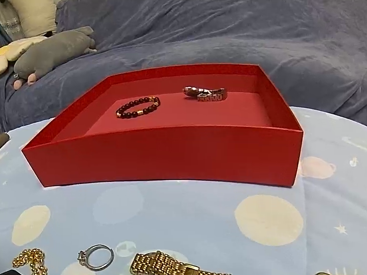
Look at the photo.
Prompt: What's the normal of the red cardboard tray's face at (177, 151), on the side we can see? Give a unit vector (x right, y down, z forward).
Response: x=-0.13, y=0.49, z=-0.86

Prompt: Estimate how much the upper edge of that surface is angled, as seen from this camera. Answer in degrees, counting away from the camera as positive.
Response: -33

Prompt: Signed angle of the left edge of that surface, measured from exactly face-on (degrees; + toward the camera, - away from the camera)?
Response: -10

